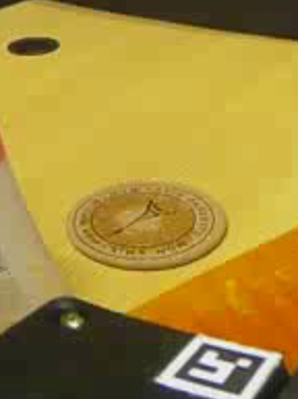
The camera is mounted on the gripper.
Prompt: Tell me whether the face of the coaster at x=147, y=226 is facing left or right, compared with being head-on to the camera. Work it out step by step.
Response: Normal (right, down, forward): x=-0.14, y=-0.83, z=-0.54
Result: Left

